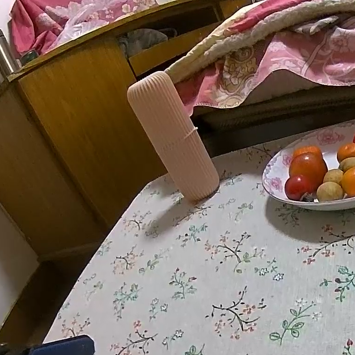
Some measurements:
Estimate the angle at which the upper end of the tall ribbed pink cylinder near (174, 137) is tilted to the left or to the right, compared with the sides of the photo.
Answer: left by 29 degrees
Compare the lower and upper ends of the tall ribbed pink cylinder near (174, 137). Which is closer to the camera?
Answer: upper
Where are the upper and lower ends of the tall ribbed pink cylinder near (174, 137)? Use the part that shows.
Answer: (142, 79) and (207, 197)
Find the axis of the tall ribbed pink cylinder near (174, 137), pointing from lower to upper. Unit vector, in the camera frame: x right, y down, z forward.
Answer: x=-0.49, y=-0.79, z=-0.37
